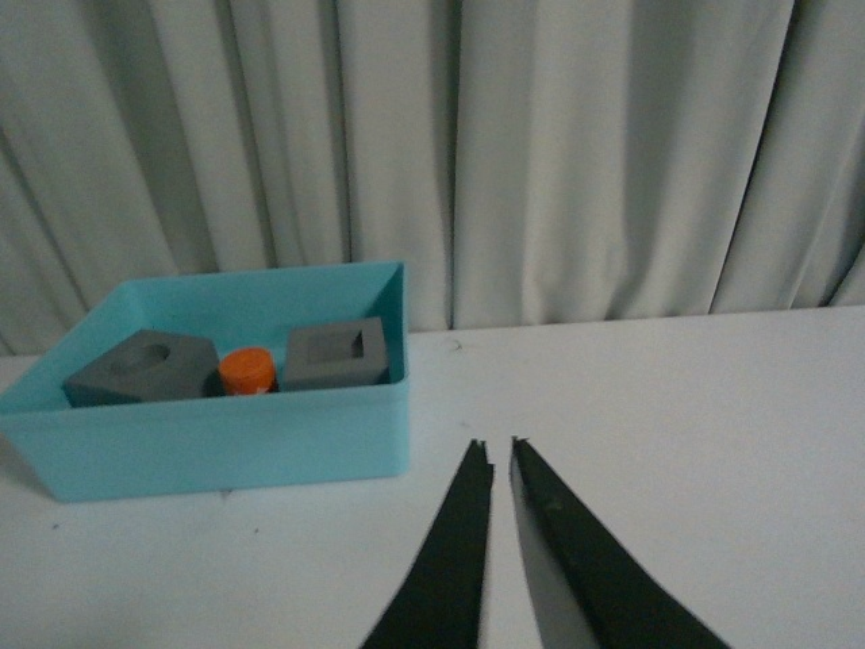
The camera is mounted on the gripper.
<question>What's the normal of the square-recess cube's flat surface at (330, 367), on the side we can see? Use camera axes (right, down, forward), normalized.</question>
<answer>[-0.02, -0.84, -0.54]</answer>
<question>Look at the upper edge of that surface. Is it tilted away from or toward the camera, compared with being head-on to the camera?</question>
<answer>Away from the camera</answer>
